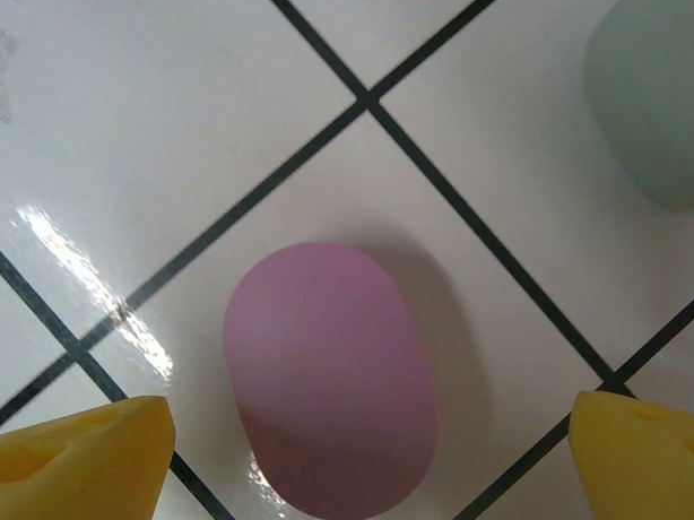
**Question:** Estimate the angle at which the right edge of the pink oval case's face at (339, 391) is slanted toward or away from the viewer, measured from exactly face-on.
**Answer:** toward by 3°

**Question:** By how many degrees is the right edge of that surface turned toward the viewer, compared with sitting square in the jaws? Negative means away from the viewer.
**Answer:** -1

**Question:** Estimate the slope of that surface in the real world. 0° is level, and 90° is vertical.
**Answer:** 2°

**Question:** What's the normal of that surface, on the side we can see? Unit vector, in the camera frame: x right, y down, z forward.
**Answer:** x=-0.04, y=0.00, z=-1.00

